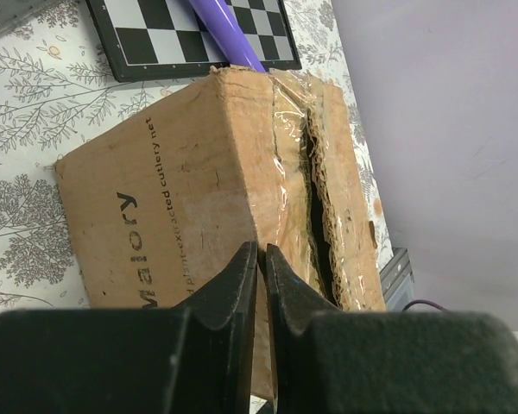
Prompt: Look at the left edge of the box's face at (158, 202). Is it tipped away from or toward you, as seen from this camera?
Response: Away from me.

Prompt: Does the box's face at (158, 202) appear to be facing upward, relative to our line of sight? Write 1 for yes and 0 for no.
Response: 0

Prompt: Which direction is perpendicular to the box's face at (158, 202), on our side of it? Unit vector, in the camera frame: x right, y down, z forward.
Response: (-0.65, 0.22, -0.73)

